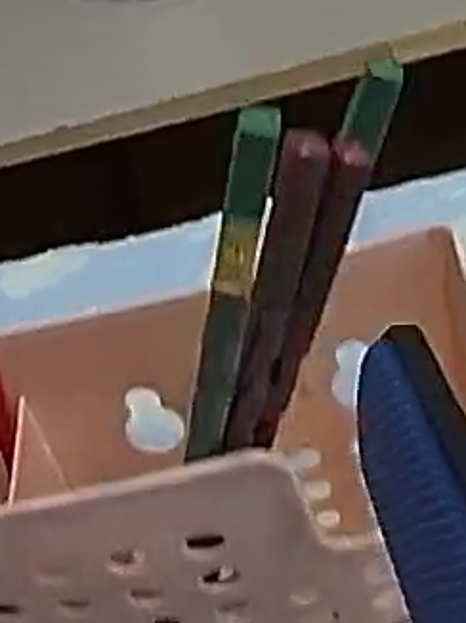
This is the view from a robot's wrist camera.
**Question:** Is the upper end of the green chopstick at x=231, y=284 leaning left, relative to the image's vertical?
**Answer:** no

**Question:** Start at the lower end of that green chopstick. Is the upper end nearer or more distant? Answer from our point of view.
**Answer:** nearer

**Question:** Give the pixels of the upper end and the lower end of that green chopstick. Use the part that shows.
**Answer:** x=261, y=105 and x=199, y=463

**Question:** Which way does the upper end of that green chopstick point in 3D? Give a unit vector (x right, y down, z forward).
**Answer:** [0.12, -0.66, -0.75]

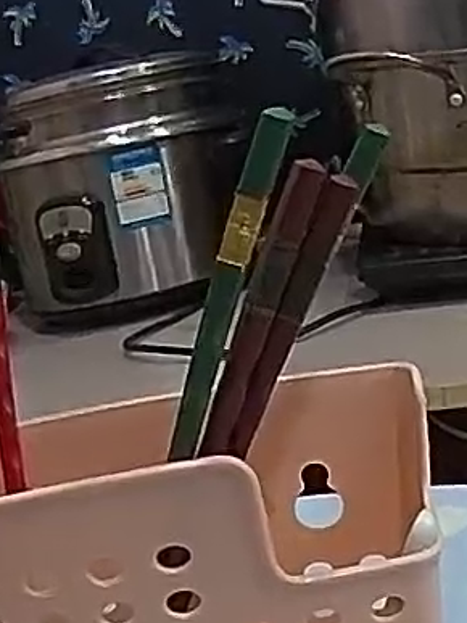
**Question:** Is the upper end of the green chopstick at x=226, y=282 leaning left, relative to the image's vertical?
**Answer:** no

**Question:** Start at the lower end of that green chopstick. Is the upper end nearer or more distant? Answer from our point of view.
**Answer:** nearer

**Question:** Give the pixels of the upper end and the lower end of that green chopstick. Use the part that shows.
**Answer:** x=280, y=106 and x=180, y=462

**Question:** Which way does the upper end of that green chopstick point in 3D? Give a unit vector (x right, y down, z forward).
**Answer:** [0.23, -0.89, -0.40]

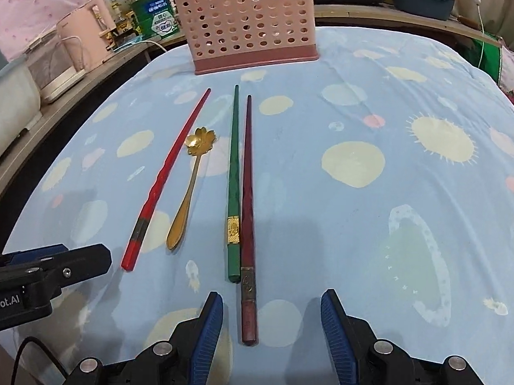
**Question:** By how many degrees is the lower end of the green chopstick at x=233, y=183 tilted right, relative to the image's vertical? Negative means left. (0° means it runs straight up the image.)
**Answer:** -1

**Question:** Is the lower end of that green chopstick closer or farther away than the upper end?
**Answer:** closer

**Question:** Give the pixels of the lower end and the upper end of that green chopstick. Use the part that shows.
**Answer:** x=234, y=283 and x=237, y=84

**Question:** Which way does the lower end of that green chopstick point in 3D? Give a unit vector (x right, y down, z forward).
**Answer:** [0.05, 0.71, -0.70]

